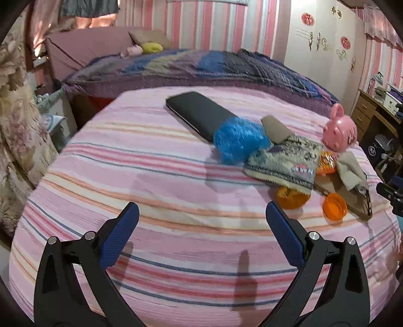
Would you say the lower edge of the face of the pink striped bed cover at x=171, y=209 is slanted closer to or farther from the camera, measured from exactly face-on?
closer to the camera
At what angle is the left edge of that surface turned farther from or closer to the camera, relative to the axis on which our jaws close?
4 degrees closer to the camera
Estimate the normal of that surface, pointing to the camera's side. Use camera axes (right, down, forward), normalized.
(0.08, -0.70, -0.71)
